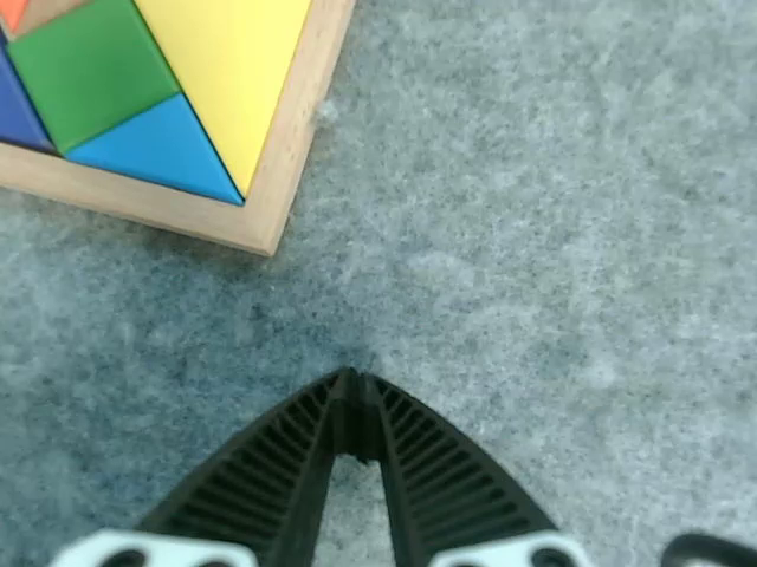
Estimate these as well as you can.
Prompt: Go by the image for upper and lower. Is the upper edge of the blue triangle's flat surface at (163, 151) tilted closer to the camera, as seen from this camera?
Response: No.

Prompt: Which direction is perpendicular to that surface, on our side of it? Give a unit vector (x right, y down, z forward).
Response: x=0.00, y=-0.15, z=-0.99

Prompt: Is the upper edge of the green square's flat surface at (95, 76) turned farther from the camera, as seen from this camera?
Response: Yes.

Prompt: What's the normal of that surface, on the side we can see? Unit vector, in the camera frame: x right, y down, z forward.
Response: x=0.00, y=-0.15, z=-0.99

